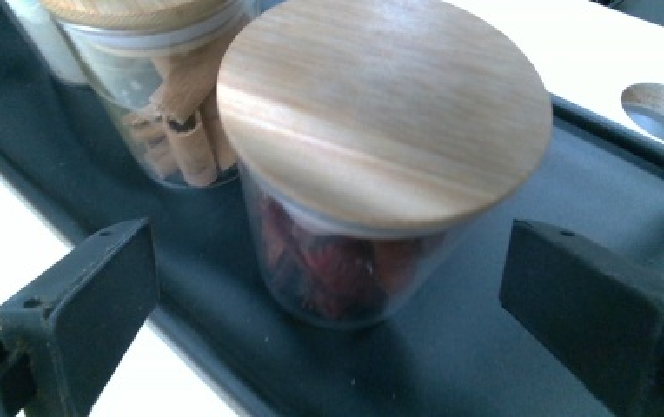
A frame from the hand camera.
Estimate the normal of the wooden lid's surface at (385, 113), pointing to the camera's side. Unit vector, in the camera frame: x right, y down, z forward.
(0.09, -0.49, -0.87)

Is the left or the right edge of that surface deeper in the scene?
The right edge

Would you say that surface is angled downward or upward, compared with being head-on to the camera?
Up

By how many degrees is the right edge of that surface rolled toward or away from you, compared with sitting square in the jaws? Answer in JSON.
{"direction": "none", "degrees": 0}

